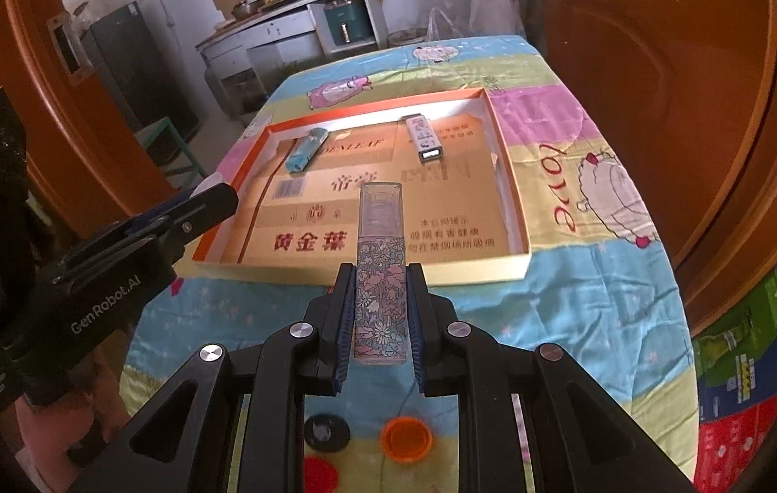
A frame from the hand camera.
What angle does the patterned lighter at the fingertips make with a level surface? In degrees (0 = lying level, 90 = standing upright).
7°

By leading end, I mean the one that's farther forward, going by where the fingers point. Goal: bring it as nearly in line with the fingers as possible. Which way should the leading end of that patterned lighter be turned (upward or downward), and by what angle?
turn it down by 38°

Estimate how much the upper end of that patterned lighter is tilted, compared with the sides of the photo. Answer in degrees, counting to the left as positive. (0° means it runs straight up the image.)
0

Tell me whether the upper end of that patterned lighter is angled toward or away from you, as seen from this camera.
away

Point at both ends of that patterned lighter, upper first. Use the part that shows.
(380, 182) and (382, 364)

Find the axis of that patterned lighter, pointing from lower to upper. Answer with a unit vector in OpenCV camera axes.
[-0.02, -0.89, 0.46]

